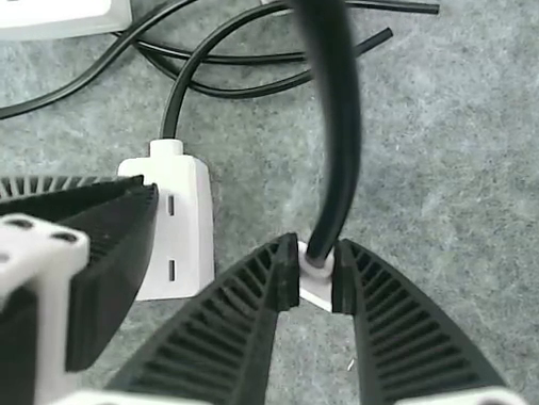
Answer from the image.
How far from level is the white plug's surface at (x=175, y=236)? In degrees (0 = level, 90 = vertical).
10 degrees
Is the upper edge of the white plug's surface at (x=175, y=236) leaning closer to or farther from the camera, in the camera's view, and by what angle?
6 degrees farther
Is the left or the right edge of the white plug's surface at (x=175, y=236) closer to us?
Right
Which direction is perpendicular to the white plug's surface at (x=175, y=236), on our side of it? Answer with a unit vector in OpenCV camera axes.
x=-0.08, y=-0.17, z=-0.98
